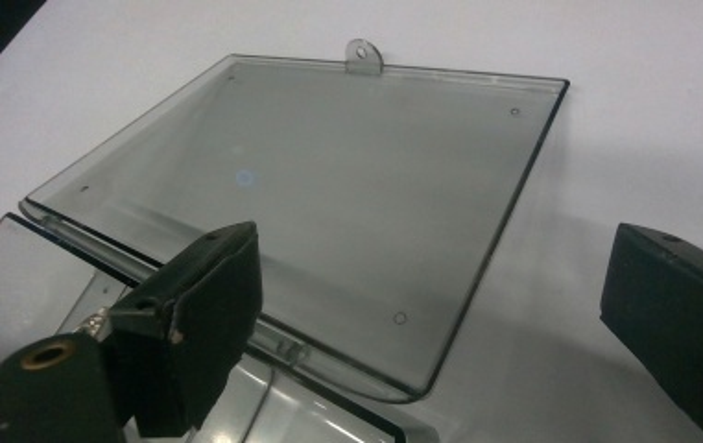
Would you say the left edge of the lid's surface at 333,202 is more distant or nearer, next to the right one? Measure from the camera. More distant.
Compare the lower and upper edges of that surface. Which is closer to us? Lower.
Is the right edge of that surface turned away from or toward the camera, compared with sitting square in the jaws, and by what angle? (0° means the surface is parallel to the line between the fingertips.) 20° toward.
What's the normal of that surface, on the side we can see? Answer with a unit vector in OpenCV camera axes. [-0.41, -0.42, -0.81]
